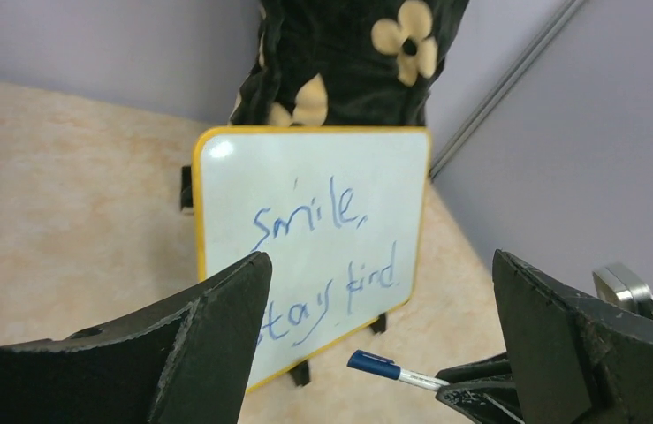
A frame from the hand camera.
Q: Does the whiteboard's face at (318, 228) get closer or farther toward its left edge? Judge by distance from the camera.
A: Closer
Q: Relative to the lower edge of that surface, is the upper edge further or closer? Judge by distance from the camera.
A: Closer
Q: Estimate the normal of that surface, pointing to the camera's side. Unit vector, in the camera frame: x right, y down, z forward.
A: x=0.67, y=0.23, z=-0.71
